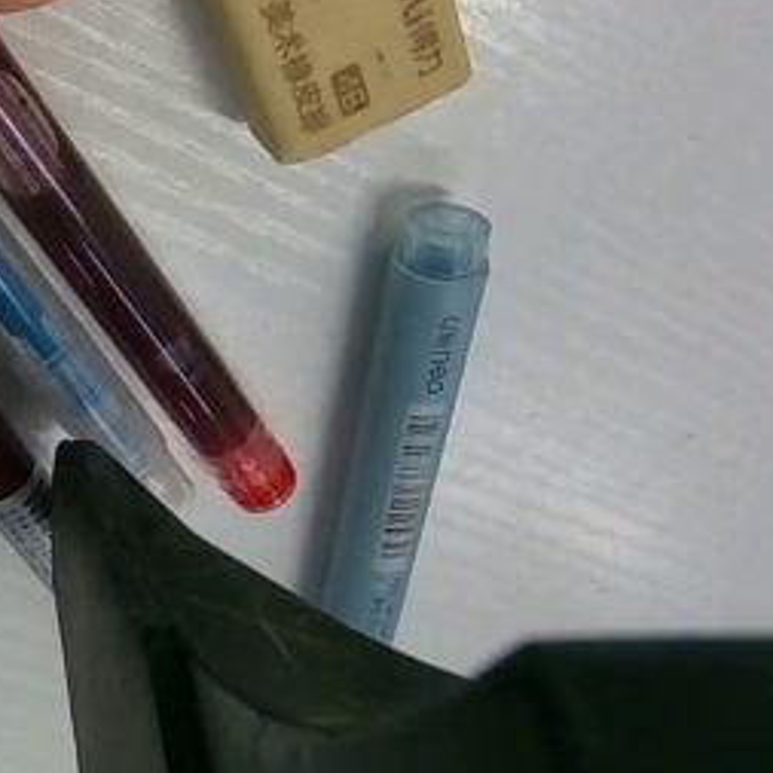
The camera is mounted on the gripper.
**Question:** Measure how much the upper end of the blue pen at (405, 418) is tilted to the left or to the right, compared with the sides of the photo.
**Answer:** right by 13°

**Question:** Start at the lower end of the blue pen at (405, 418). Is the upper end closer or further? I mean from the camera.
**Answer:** closer

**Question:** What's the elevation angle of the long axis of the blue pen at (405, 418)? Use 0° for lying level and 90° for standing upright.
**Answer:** 1°

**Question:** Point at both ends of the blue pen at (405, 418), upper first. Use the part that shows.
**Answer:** (453, 204) and (356, 632)

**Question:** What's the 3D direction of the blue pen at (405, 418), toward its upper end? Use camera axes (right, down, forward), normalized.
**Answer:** [0.17, -0.83, -0.54]

